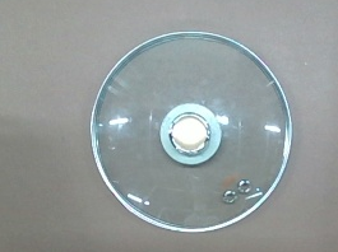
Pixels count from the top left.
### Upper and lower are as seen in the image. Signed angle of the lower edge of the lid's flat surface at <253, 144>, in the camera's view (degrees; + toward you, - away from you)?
0

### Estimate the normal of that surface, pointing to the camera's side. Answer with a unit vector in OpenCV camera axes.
x=-0.10, y=-0.04, z=-0.99

